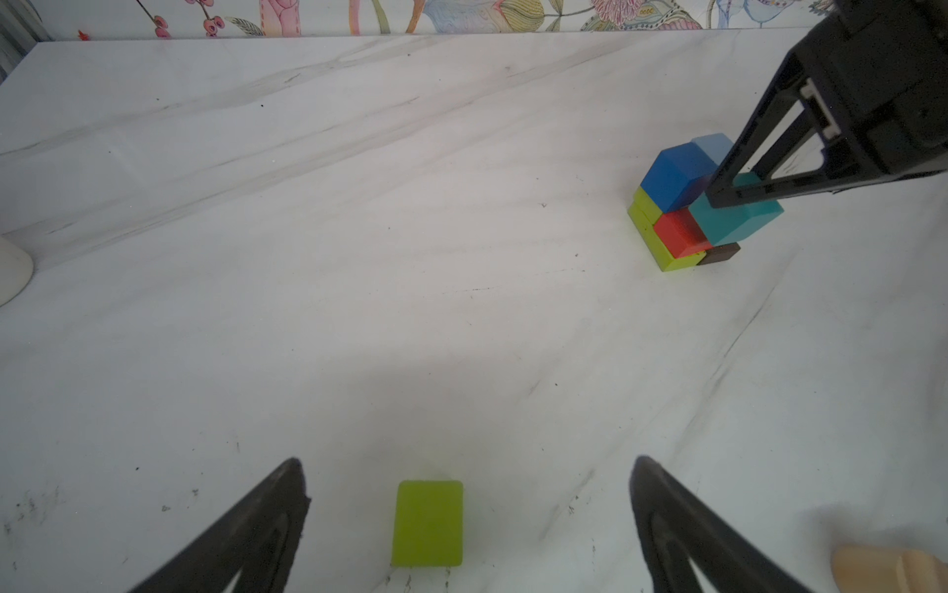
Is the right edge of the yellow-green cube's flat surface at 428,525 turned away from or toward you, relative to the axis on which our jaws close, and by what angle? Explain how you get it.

Normal (right, down, forward): x=0.07, y=-0.48, z=-0.87
Line between the fingertips: x=1.00, y=0.00, z=0.03
Result: Away from me by 3°.

